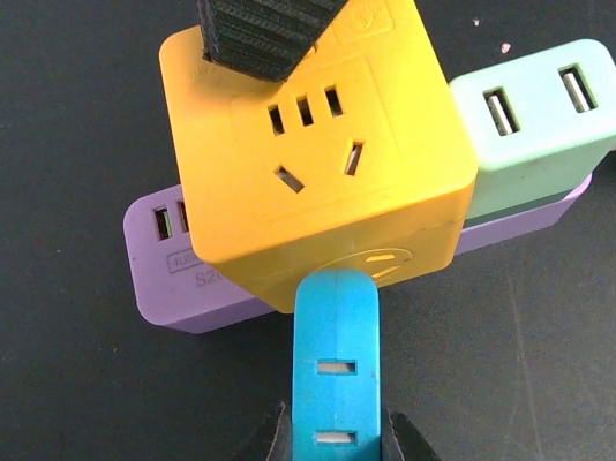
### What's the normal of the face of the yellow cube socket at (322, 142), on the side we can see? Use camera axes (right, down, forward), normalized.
(-0.18, -0.31, -0.93)

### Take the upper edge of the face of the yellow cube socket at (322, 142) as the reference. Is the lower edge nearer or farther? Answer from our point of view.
nearer

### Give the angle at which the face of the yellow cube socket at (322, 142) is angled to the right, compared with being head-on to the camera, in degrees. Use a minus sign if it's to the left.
-10

